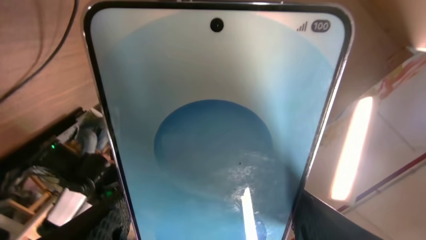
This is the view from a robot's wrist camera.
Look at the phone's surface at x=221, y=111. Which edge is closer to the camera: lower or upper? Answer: Upper
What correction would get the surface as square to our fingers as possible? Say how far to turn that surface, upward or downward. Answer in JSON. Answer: {"turn": "none", "degrees": 0}
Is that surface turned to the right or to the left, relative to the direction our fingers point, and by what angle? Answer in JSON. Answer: {"direction": "left", "degrees": 1}
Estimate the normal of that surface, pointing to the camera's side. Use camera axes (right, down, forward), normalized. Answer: x=-0.02, y=0.44, z=-0.90
